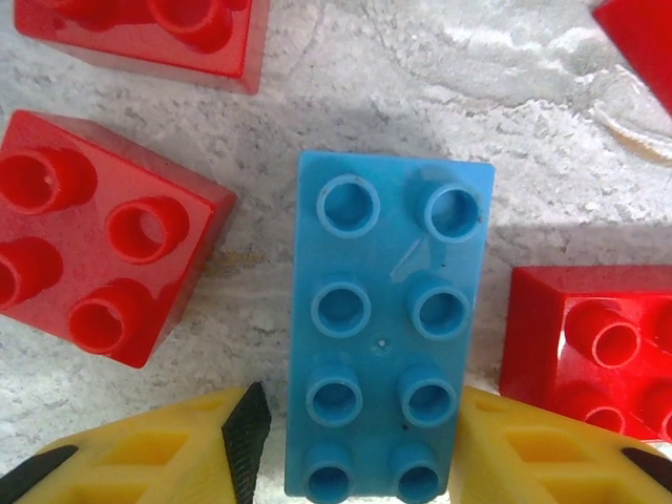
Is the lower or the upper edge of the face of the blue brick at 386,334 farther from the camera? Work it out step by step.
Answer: Normal (right, down, forward): [0.04, 0.24, -0.97]
Result: The lower edge.
